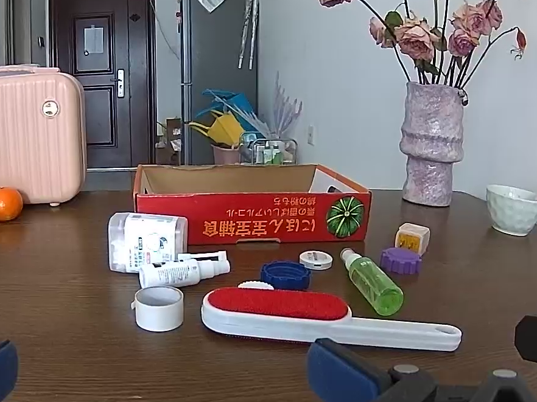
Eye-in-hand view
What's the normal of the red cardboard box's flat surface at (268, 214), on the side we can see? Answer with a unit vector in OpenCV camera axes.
x=0.25, y=0.29, z=-0.92

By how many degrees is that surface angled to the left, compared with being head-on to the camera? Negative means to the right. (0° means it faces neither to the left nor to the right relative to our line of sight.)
-15

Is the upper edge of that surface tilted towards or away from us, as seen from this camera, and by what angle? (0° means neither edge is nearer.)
19 deg towards

